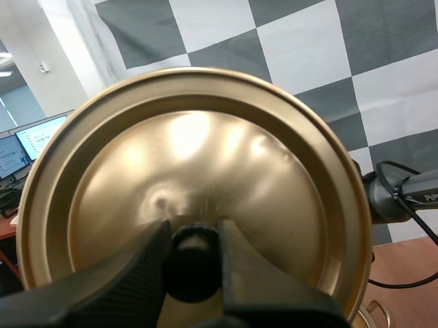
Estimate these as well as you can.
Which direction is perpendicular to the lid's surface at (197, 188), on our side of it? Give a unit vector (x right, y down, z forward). (-0.02, -0.02, -1.00)
